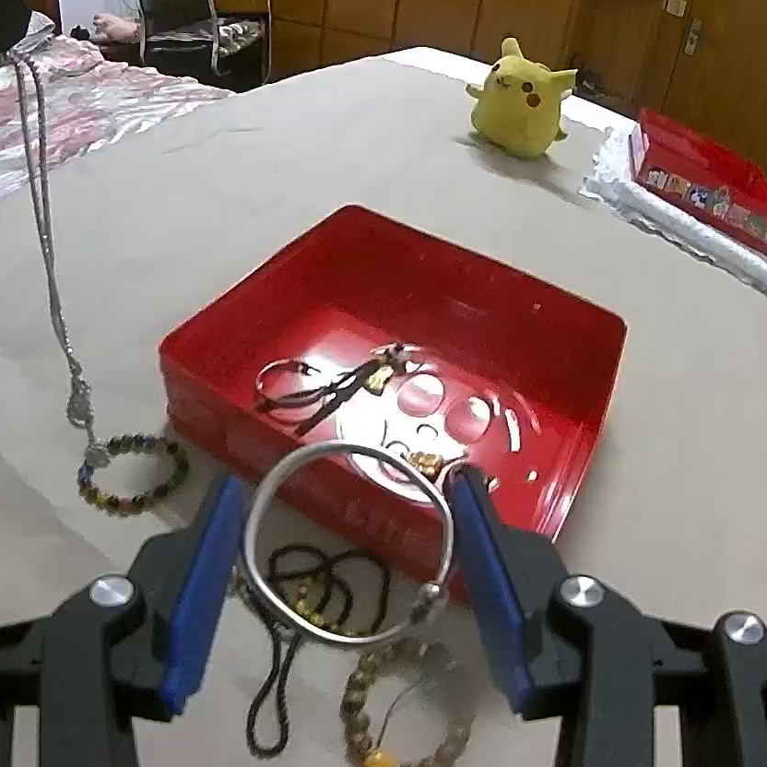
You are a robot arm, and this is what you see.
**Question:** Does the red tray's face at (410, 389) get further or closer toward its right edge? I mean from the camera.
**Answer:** further

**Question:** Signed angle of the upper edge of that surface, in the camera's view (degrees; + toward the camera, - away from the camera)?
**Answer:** -42

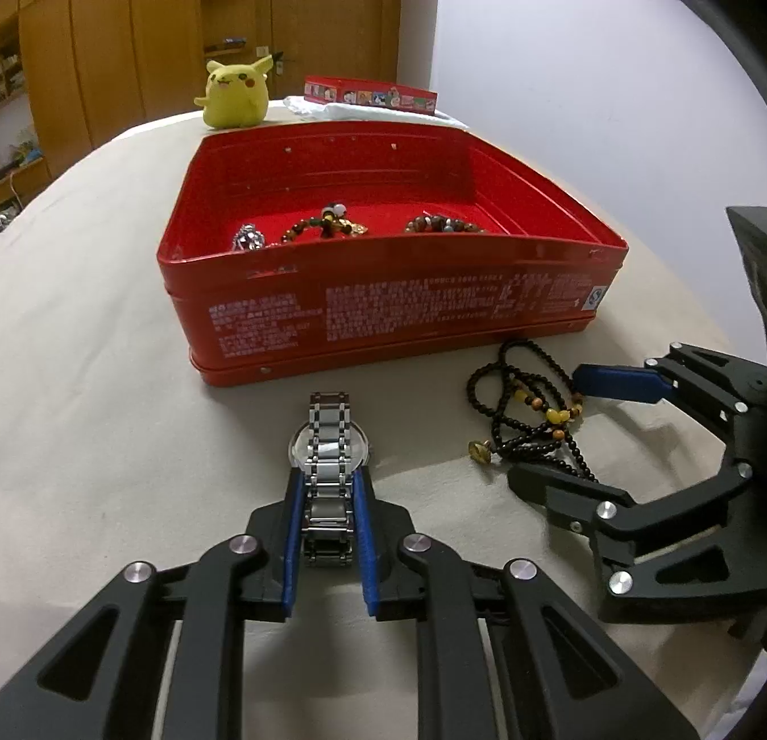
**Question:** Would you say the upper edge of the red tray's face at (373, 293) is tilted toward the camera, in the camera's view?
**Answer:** yes

